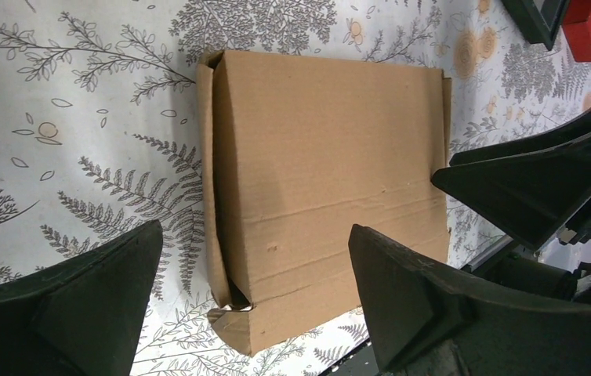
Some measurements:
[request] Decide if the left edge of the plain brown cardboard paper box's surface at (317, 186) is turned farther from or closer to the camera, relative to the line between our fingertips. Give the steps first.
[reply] Normal (right, down, forward): [0.61, 0.04, -0.79]
Line between the fingertips: [0.99, 0.00, 0.10]
Result: closer
